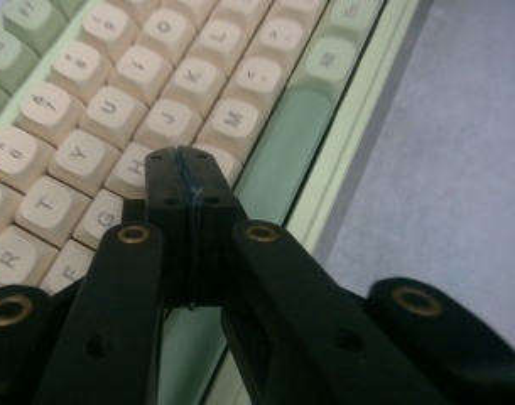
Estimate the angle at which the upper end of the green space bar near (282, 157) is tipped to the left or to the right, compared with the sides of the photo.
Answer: 27° right
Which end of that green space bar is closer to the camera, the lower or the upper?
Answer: lower
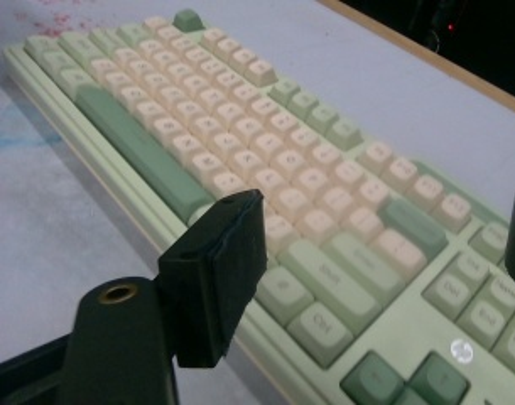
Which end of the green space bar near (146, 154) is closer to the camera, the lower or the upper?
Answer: lower
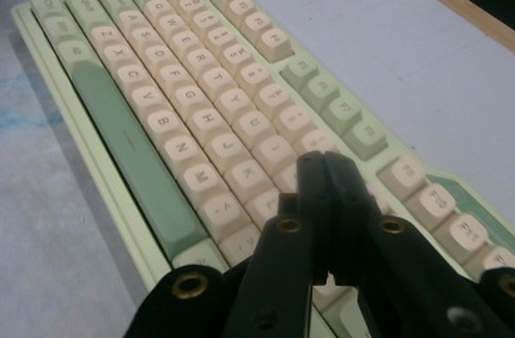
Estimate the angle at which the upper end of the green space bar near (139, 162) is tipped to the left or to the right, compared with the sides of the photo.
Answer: 29° left
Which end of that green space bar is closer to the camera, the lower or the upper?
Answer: lower
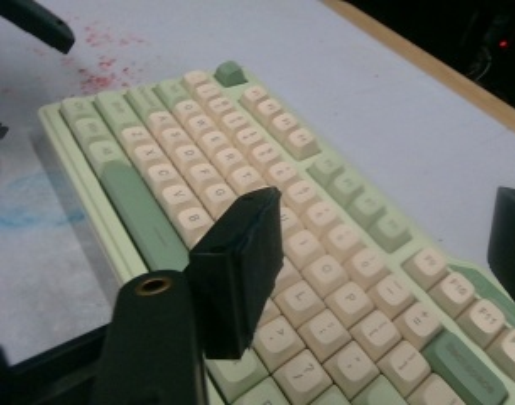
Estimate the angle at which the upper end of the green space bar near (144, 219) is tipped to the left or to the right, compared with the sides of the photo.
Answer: 32° left
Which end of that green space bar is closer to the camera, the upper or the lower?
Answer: lower
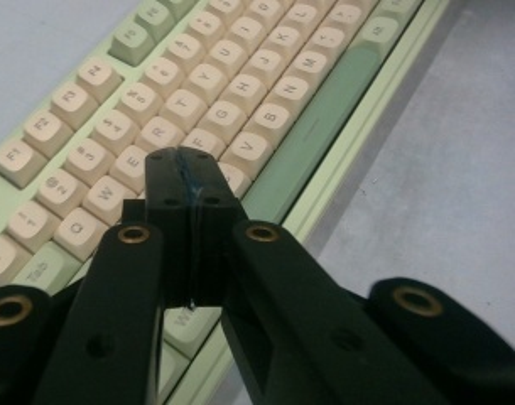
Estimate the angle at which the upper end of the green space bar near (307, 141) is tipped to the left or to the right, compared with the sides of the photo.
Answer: 34° right
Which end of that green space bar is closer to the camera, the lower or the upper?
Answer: lower
